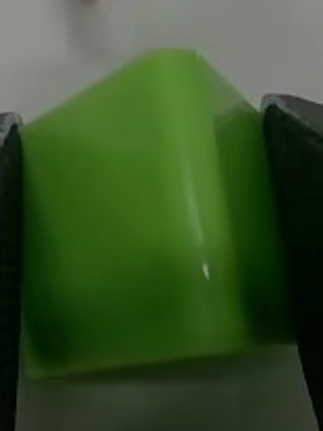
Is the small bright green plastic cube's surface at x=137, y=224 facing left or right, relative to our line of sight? left
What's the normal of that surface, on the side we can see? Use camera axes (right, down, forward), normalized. (-0.45, -0.10, -0.89)
